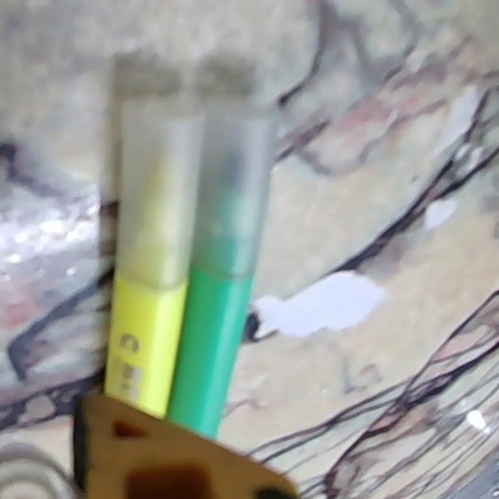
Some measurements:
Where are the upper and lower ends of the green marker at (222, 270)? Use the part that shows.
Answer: (244, 103) and (188, 434)
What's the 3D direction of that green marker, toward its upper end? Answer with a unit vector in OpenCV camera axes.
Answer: (0.13, -0.83, -0.54)
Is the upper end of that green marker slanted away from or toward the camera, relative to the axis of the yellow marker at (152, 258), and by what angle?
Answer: 5 degrees toward
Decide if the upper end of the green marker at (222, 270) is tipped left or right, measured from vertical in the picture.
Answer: right
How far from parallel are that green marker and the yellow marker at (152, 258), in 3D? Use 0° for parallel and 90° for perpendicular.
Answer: 5 degrees
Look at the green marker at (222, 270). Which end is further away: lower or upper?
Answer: lower
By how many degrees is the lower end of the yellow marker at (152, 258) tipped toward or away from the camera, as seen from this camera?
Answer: 32 degrees away
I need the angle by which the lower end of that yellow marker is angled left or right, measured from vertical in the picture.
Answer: 6 degrees left
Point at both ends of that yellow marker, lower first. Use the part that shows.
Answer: (132, 414) and (165, 99)
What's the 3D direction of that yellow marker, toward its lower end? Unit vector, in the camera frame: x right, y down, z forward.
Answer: (-0.13, 0.87, 0.47)
